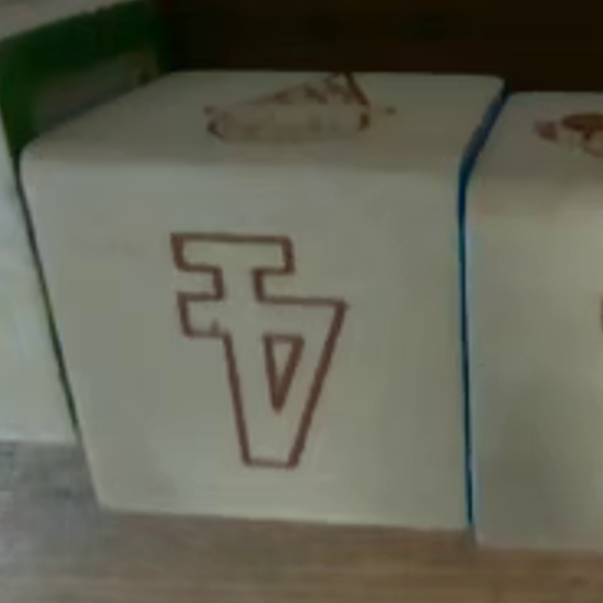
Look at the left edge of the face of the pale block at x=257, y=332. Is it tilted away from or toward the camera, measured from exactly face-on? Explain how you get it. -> Normal (right, down, forward): (-0.27, 0.39, -0.88)
Result: Away.
